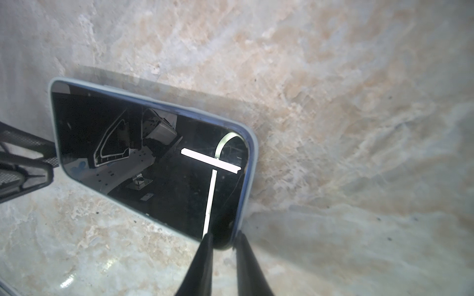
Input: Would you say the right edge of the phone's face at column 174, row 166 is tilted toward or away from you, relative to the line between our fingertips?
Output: toward me
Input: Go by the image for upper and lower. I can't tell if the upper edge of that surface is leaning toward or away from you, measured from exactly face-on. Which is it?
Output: toward me
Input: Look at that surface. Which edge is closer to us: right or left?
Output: the right edge
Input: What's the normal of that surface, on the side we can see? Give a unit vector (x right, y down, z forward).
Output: x=-0.23, y=0.15, z=-0.96
